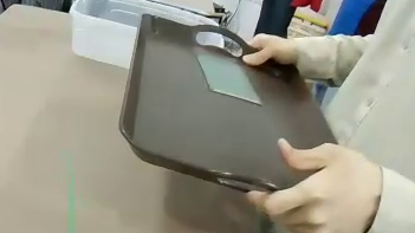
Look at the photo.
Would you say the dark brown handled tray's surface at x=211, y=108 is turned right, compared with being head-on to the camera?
yes
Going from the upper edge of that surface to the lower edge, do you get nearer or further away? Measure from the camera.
nearer
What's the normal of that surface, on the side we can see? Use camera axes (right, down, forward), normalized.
[0.35, -0.82, -0.45]
